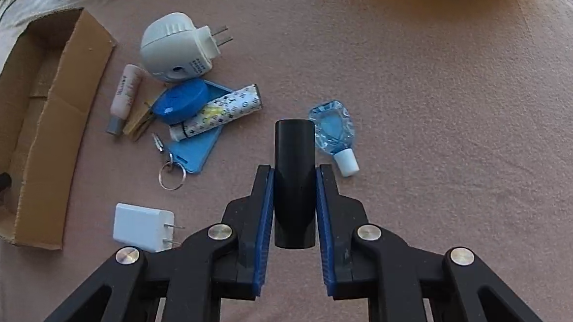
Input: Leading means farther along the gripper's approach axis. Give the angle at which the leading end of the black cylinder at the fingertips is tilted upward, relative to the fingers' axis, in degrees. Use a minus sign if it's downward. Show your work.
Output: Ends: upper [296, 119]; lower [294, 248]
Axis, lower to upper (right, down, forward): [0.02, -1.00, 0.10]
Fingers: [0.02, -0.45, 0.89]
Result: 58
